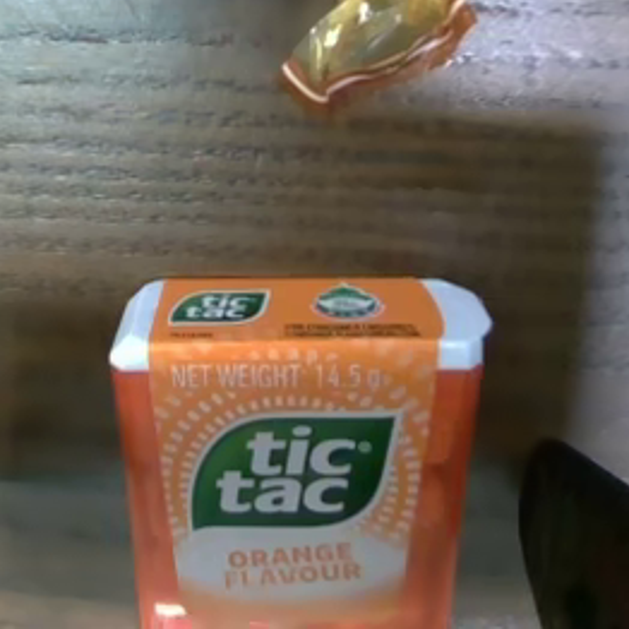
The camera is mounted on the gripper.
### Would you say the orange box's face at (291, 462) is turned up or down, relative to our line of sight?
down

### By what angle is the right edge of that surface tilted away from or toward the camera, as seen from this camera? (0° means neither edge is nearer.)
3 degrees toward

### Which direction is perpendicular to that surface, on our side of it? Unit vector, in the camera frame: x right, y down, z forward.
(0.00, 0.48, -0.87)

